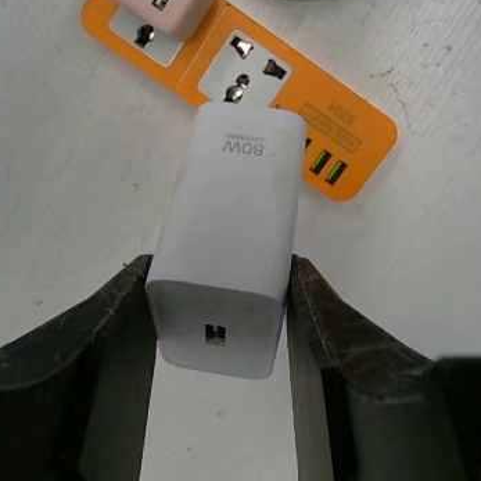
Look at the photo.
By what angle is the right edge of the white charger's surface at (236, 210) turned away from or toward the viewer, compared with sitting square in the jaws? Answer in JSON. {"direction": "away", "degrees": 3}
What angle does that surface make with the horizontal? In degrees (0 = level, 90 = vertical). 51 deg
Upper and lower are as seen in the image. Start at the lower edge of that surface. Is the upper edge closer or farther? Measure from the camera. farther
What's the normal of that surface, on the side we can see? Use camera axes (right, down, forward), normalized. x=0.03, y=-0.52, z=-0.86
